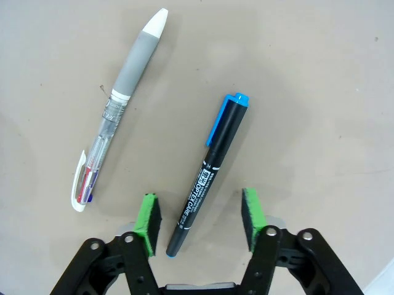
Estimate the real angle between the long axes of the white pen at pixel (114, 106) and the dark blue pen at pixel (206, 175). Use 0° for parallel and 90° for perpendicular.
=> 10 deg
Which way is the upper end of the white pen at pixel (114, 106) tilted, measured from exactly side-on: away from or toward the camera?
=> toward the camera
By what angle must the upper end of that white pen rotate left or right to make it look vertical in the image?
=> turn it 24 deg left
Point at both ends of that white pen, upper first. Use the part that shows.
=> (166, 9) and (77, 210)
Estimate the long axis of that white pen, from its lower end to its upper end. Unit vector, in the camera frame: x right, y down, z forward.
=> [0.50, -0.81, -0.30]
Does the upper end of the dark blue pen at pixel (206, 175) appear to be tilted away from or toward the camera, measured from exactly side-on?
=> toward the camera
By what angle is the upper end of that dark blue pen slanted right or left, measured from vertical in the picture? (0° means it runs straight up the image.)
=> 23 deg right
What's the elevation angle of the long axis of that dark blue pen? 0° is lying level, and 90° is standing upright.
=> 0 deg
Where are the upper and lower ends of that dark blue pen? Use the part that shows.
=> (240, 93) and (170, 256)
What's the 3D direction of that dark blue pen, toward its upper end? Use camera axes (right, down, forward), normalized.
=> [0.34, -0.88, -0.33]
